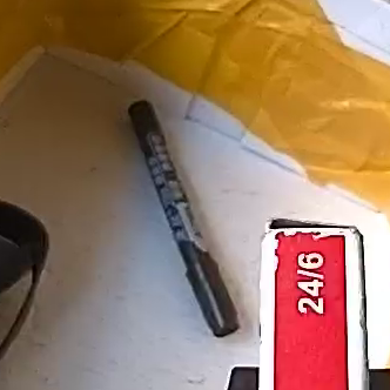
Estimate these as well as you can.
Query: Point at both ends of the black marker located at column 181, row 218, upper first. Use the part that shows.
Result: column 136, row 101 and column 228, row 335
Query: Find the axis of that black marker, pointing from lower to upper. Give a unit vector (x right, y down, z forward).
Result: [-0.33, -0.82, 0.47]
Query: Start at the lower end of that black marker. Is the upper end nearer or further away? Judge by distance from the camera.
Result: further away
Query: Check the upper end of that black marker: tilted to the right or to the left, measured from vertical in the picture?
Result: left
